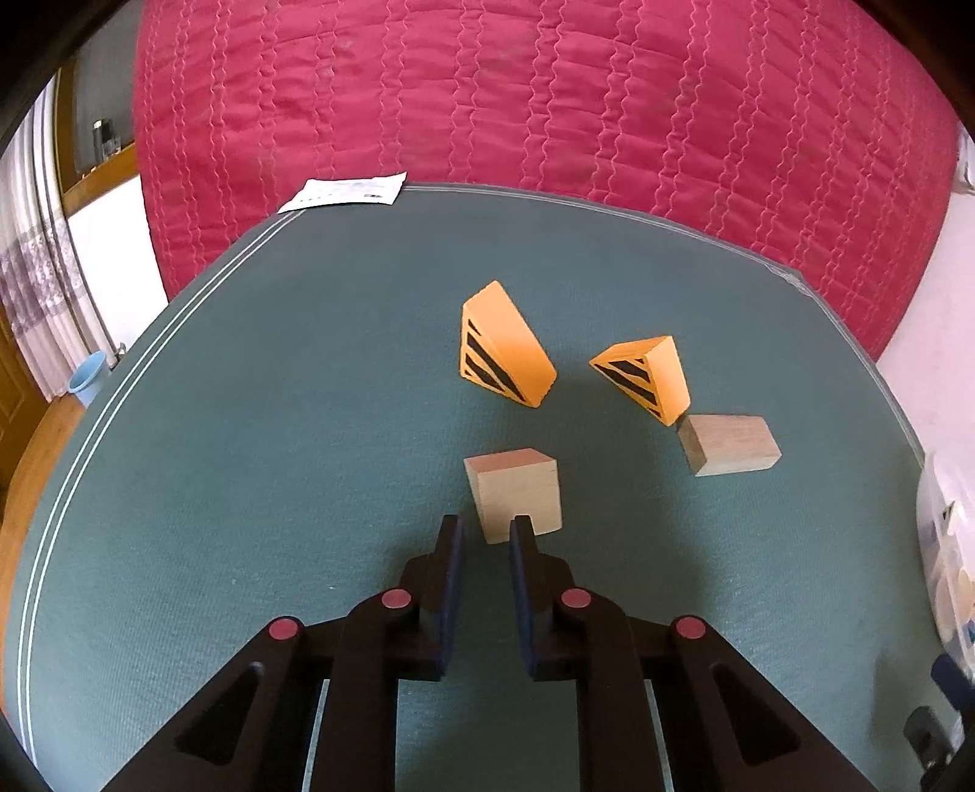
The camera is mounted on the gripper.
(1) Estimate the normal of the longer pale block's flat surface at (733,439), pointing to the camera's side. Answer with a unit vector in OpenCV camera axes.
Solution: (0.09, -0.65, -0.75)
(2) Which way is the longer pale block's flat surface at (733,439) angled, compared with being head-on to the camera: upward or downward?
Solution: up
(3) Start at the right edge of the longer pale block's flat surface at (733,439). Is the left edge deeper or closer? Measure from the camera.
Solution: closer
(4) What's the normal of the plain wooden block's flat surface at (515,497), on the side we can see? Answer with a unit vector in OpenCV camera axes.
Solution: (0.20, 0.09, -0.97)
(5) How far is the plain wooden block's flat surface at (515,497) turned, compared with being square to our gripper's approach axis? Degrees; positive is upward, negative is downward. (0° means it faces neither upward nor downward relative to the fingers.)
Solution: 5
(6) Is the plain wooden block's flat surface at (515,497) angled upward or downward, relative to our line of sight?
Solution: down
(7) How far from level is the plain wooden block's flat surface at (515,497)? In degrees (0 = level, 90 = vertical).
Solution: 49 degrees
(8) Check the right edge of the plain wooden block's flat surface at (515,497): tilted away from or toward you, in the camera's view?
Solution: away
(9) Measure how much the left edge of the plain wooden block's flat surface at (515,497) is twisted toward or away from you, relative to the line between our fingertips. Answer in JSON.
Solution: {"direction": "toward", "degrees": 11}
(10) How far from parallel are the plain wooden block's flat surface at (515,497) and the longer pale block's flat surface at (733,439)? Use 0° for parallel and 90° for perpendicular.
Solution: 46 degrees
